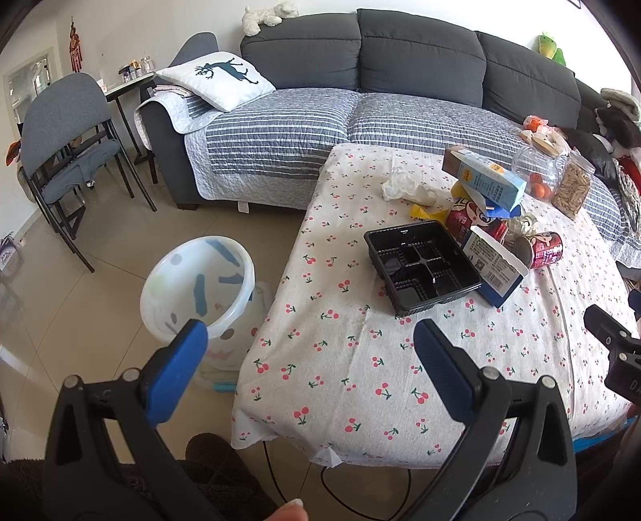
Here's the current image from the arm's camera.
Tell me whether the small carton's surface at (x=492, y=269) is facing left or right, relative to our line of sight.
left

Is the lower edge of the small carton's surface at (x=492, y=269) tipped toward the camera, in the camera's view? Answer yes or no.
no

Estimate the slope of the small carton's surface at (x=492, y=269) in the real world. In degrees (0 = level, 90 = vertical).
76 degrees

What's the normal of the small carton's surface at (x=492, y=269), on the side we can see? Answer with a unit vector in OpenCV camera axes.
(-0.84, 0.24, -0.48)

